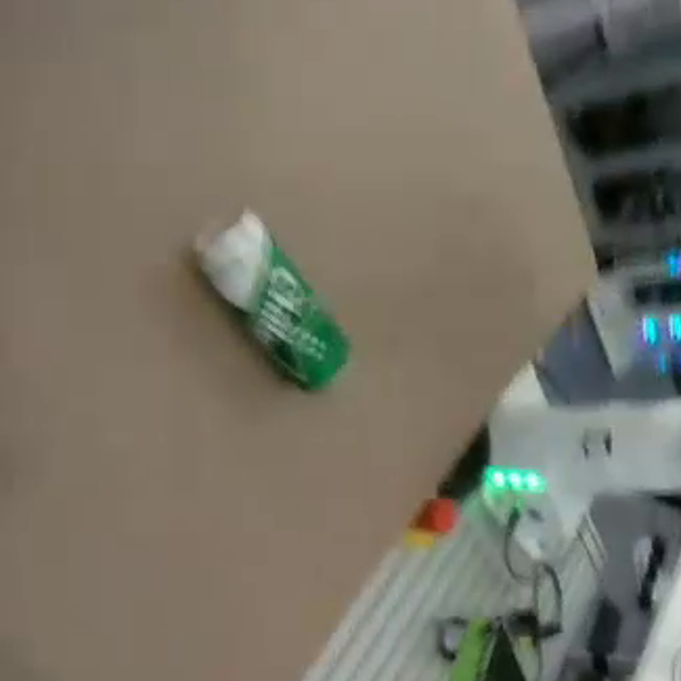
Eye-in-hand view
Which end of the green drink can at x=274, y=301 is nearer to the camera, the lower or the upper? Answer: upper
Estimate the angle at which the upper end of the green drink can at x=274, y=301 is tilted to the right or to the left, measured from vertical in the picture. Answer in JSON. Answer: {"direction": "left", "degrees": 37}
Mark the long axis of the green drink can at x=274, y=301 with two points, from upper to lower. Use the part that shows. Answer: x=217, y=222 and x=333, y=378
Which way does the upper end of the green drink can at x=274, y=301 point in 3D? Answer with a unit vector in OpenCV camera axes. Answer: x=-0.54, y=-0.70, z=-0.48
